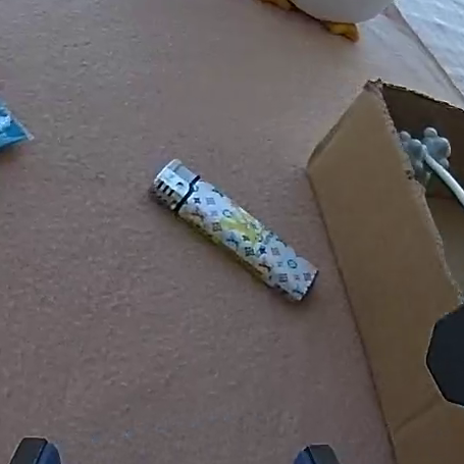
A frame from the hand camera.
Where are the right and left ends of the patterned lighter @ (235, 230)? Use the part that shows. (311, 288) and (158, 172)
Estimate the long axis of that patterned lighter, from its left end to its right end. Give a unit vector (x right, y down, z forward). (0.80, 0.60, 0.02)
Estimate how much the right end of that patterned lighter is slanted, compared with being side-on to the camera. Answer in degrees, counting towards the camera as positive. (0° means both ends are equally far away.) -1
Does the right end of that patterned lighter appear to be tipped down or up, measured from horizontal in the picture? down
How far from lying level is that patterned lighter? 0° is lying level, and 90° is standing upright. 0°
